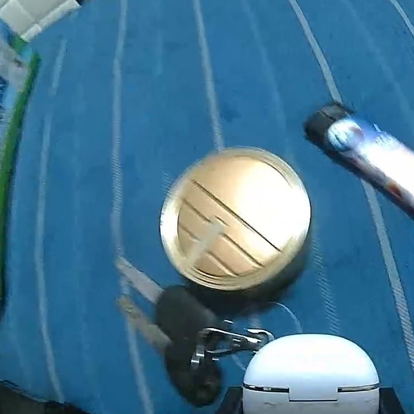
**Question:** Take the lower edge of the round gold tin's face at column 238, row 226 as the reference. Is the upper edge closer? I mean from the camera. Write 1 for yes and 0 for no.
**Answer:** 0

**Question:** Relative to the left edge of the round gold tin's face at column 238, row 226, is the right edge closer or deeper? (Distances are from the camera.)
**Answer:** closer

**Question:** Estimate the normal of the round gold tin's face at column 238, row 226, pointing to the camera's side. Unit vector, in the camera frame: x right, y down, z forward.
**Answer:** (-0.35, -0.33, -0.88)

